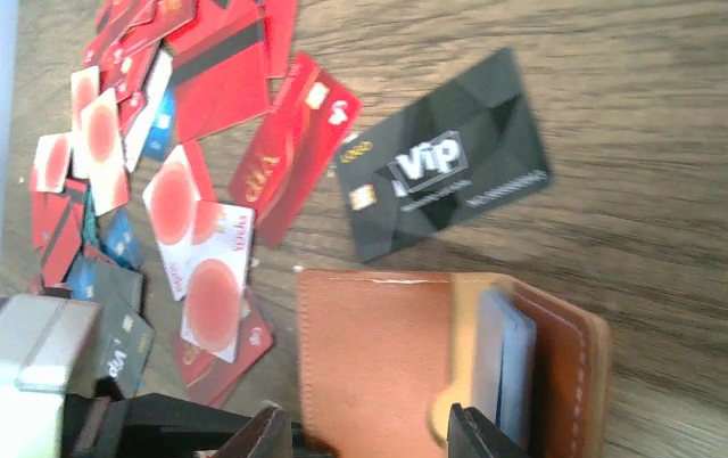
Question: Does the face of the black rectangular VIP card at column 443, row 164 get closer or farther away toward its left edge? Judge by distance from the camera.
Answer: Farther away

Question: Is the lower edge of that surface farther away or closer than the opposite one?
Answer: Closer

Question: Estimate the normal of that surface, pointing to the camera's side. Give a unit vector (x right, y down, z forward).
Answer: x=-0.60, y=-0.08, z=-0.80

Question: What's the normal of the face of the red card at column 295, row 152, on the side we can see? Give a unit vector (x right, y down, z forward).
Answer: x=-0.60, y=-0.09, z=-0.80

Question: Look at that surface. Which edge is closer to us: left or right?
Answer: Right

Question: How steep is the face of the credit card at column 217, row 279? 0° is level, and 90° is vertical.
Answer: 0°

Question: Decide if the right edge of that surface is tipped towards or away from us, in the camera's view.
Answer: Towards

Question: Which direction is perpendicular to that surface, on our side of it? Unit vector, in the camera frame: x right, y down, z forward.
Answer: x=-0.60, y=-0.08, z=-0.80

